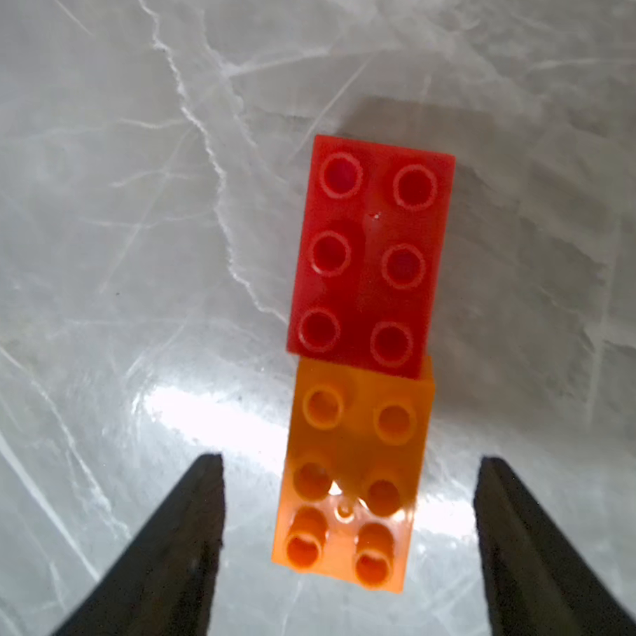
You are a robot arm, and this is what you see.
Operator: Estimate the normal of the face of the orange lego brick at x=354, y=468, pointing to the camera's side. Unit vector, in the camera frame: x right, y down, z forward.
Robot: x=-0.20, y=0.25, z=-0.95
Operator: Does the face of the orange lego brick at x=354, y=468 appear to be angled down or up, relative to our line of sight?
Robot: down
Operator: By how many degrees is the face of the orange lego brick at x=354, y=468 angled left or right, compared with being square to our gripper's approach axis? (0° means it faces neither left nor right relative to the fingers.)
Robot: left by 8°
